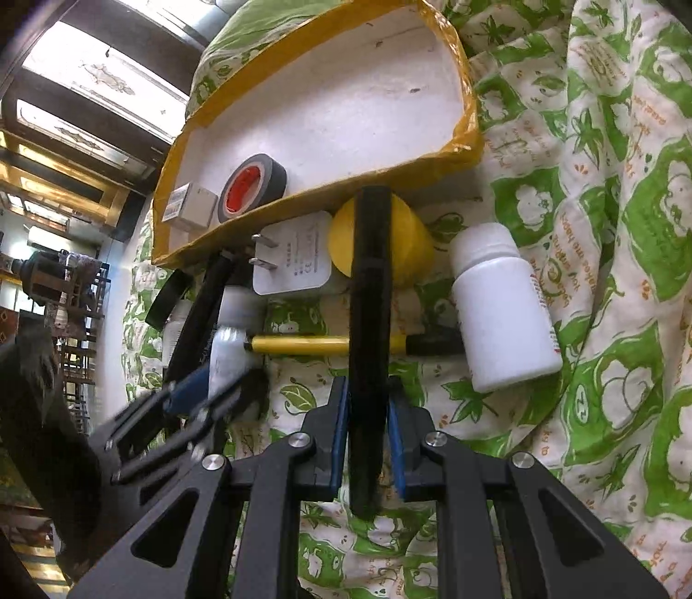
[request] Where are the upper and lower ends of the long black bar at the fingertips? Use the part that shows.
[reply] (374,186) and (363,519)
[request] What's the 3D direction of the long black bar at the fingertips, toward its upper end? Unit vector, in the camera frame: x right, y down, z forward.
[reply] x=0.03, y=-1.00, z=0.01
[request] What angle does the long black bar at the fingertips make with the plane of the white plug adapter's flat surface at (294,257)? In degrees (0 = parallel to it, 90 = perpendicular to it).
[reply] 4°
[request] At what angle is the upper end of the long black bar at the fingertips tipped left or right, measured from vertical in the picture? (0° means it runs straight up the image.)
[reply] 2° right
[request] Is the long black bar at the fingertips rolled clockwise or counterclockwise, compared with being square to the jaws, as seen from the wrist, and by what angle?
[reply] 2° clockwise
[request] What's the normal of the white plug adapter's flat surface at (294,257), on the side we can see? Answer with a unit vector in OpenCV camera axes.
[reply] x=-0.44, y=-0.09, z=-0.89
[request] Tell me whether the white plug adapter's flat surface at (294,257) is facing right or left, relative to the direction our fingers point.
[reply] left
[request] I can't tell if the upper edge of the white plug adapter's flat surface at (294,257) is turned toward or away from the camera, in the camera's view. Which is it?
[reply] away
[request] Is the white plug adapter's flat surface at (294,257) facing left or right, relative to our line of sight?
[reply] left
